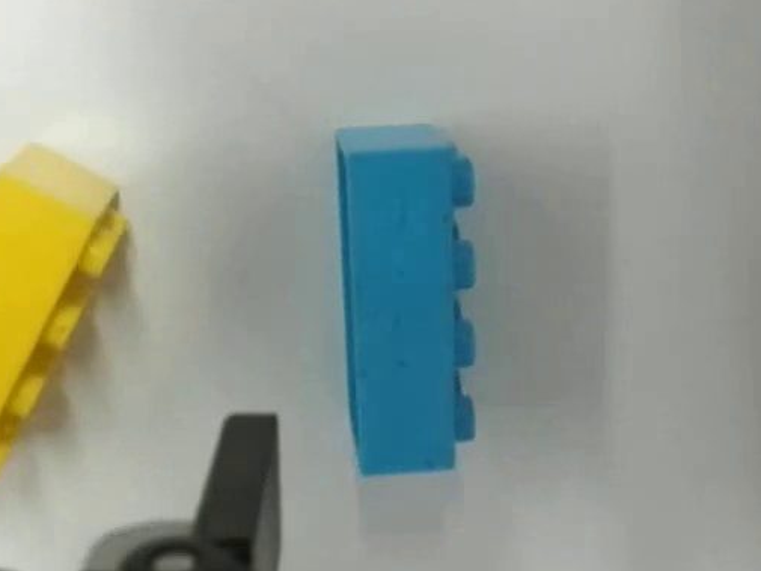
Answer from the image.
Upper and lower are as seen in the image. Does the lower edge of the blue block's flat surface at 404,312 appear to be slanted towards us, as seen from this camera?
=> No
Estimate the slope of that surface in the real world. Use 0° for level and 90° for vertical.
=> 1°
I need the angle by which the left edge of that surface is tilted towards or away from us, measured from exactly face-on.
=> 6° towards us
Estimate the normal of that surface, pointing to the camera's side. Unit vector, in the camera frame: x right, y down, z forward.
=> (0.08, 0.25, -0.96)
